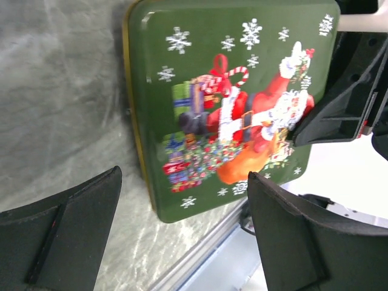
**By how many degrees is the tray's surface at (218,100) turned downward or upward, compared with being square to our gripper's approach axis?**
Upward by 21 degrees.

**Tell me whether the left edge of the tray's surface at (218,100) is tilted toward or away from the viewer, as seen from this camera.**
Toward the viewer.

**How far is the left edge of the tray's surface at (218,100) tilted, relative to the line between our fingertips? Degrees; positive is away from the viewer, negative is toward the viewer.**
-26

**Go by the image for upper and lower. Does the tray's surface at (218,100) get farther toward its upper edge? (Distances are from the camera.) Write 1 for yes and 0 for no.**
0

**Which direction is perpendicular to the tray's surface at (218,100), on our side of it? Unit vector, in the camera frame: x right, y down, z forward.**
(0.43, 0.44, -0.79)

